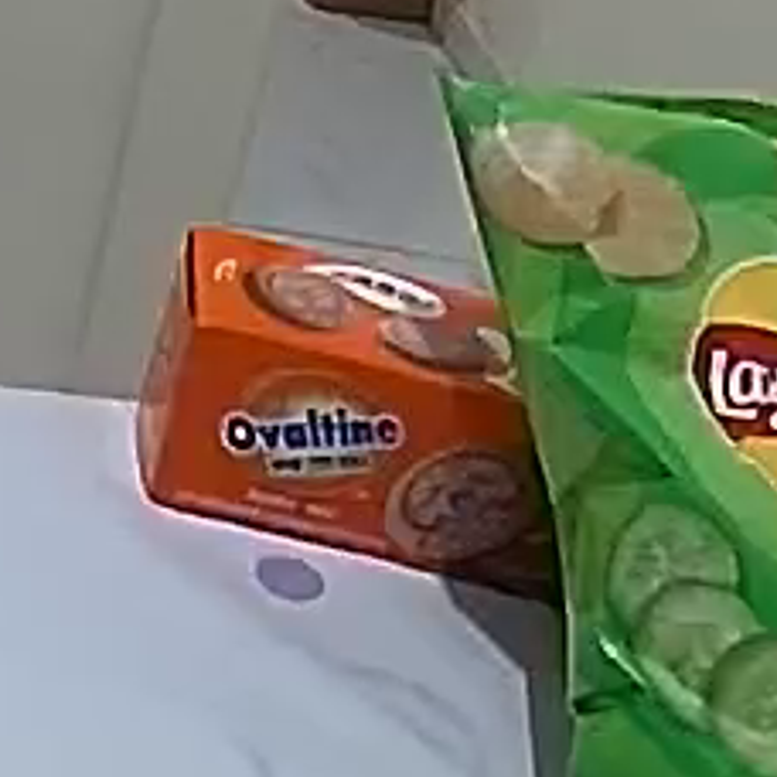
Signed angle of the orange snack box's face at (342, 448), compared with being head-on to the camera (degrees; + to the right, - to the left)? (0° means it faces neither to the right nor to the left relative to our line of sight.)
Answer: 3
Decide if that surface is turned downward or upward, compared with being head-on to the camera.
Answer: Down.
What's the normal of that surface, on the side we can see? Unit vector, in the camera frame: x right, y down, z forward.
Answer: x=0.06, y=0.54, z=-0.84
